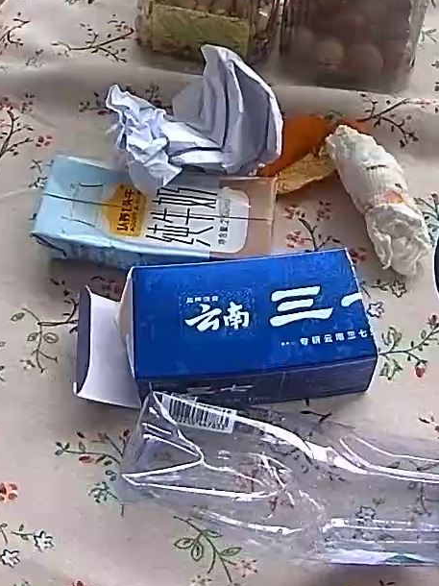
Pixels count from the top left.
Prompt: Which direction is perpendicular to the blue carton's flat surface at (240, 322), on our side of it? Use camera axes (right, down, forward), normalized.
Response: [0.02, -0.37, -0.93]

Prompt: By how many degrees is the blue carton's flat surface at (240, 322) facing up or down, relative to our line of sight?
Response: Up by 19 degrees.

